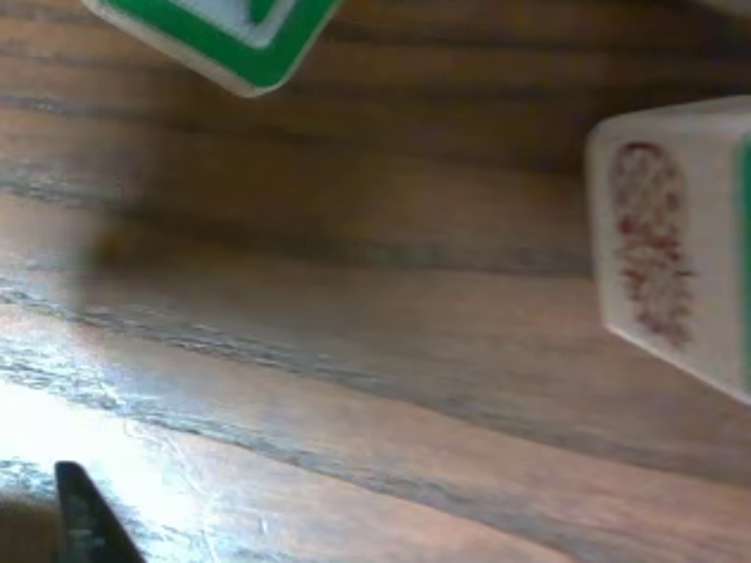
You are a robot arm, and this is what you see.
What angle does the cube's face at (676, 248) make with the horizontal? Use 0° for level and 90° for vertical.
90°
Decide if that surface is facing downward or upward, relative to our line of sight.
downward
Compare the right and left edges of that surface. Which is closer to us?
the right edge
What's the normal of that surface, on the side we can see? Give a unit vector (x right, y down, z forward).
(-0.98, 0.12, -0.18)
